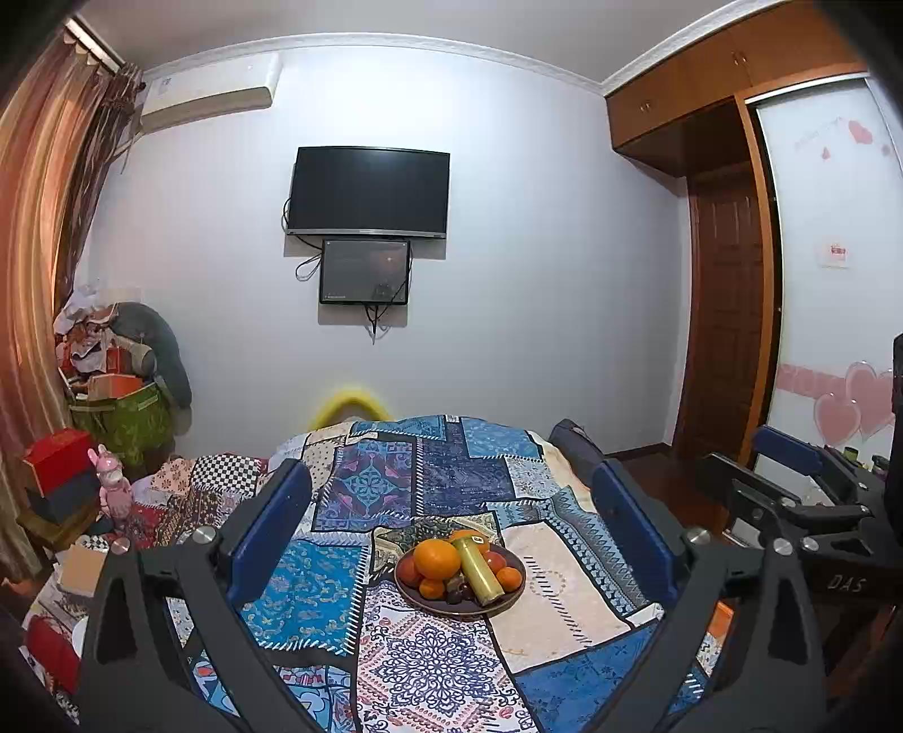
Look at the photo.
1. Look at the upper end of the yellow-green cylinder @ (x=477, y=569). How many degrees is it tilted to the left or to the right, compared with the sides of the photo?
left by 25°
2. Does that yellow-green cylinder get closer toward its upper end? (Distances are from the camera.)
no
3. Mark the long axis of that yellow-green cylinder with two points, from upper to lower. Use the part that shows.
(x=461, y=536) and (x=492, y=602)
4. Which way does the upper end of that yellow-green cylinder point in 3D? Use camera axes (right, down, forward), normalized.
[-0.33, -0.51, 0.79]
